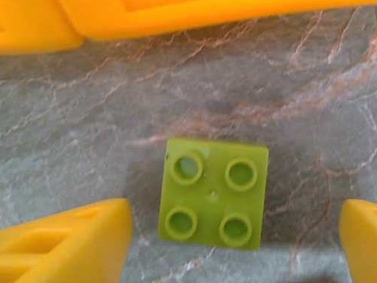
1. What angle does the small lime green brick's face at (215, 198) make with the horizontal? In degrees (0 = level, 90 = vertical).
2°.
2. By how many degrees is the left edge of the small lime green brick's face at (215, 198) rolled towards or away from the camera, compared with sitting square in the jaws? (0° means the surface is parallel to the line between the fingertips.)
2° away.
